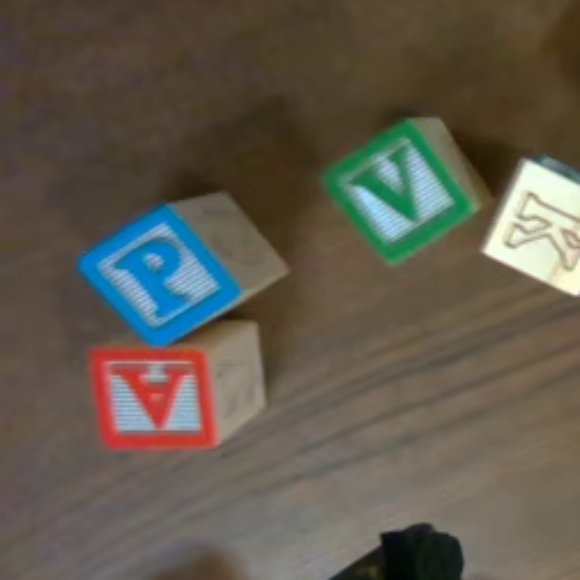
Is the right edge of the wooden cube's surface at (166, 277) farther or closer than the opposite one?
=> closer
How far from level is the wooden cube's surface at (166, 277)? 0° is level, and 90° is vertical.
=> 3°
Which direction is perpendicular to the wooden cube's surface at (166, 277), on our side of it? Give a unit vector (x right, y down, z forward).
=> [-0.41, 0.22, -0.89]
